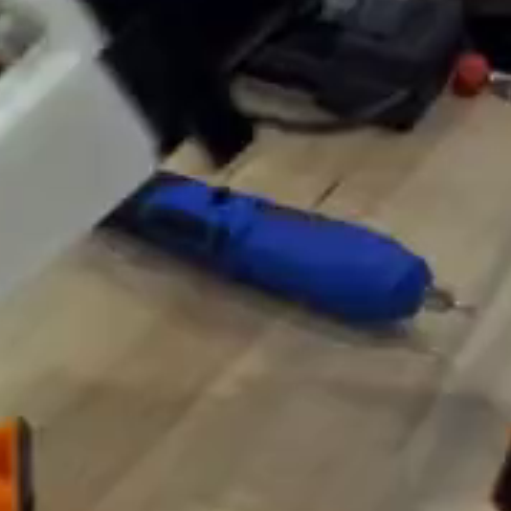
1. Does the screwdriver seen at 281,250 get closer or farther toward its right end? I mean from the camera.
closer
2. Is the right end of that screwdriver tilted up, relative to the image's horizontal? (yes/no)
no
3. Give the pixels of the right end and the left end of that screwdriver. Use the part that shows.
457,312 and 115,191
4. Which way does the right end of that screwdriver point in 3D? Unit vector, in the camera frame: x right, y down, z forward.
(0.89, 0.34, -0.29)
